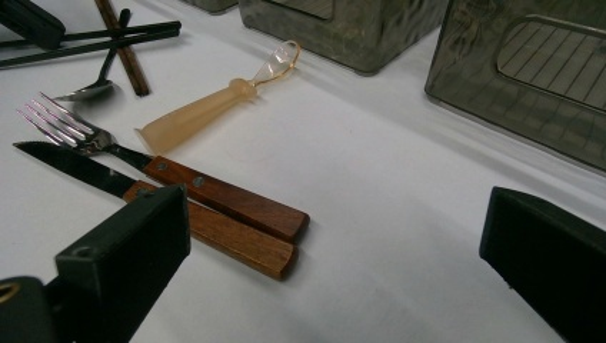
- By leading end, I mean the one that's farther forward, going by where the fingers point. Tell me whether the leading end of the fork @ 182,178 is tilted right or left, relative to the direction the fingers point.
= left
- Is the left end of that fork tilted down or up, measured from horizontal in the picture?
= up
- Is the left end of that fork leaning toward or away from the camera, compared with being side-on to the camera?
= away
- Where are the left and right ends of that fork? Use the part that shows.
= 19,107 and 304,231
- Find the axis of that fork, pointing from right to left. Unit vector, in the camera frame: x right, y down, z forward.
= (-0.87, -0.30, 0.38)
